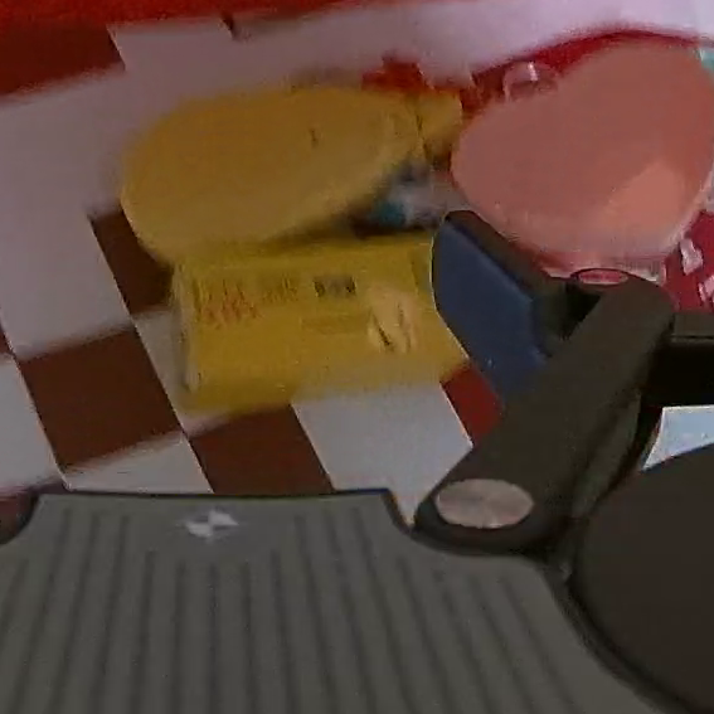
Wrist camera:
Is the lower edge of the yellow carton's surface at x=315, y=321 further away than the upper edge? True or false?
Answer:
false
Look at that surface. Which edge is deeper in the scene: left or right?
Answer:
right
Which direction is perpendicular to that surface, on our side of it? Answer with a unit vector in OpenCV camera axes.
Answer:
x=0.28, y=-0.29, z=-0.92
